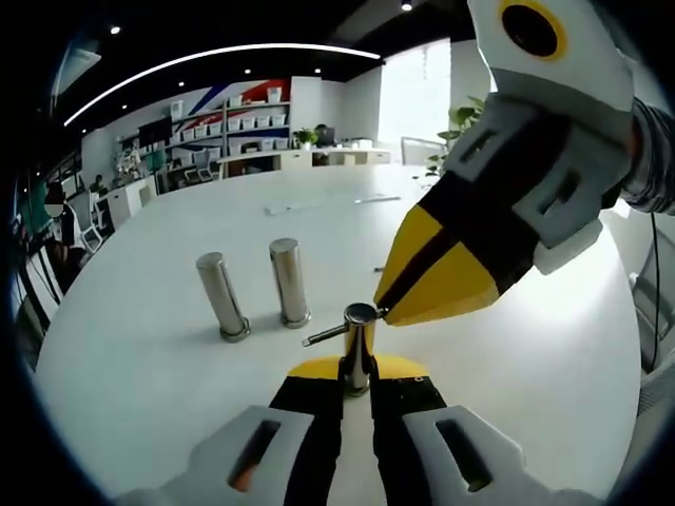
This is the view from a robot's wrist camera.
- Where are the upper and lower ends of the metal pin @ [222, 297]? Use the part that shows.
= [206, 253] and [240, 340]
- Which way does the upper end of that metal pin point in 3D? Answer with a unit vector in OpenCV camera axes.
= [-0.01, -0.87, -0.49]
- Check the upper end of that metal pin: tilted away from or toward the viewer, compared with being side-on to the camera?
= Toward.
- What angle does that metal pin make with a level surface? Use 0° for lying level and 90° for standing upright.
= 89°.
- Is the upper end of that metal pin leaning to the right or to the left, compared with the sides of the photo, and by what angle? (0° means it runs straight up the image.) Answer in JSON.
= {"direction": "left", "degrees": 21}
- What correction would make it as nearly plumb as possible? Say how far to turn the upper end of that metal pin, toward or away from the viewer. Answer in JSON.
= {"turn": "none", "degrees": 0}
